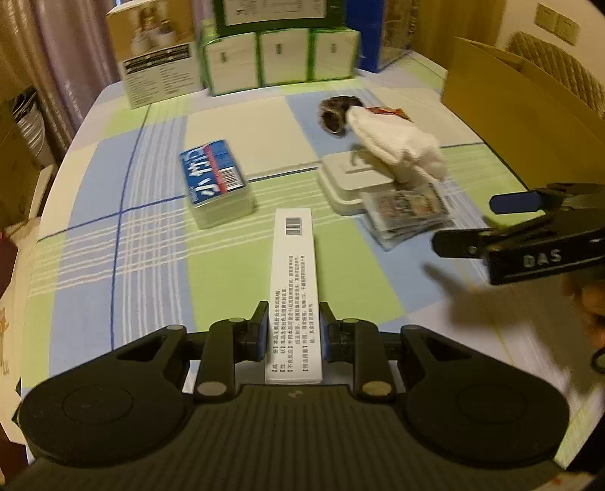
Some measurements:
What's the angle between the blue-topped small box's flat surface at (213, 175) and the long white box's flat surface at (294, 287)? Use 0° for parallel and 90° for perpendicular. 6 degrees.
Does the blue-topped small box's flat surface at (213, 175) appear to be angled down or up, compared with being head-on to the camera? Up.
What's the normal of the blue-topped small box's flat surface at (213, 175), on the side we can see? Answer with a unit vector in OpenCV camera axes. (0.06, -0.52, -0.85)
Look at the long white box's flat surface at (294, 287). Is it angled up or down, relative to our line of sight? Up.
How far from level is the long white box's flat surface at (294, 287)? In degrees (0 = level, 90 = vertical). 3 degrees.
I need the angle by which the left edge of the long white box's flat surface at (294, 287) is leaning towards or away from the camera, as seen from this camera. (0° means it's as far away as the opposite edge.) 0 degrees.
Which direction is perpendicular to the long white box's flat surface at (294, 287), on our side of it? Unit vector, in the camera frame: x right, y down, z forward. (0.01, -0.60, -0.80)
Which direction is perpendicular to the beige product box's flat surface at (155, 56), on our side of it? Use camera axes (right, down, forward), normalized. (0.31, 0.79, -0.54)
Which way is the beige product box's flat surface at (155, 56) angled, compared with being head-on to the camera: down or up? Down.
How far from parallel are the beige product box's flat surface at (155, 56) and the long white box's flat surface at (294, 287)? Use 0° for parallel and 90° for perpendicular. 88 degrees.
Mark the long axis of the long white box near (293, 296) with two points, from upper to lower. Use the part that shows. (292, 208) and (294, 384)
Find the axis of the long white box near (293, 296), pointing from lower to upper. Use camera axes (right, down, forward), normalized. (-0.03, -0.80, 0.60)
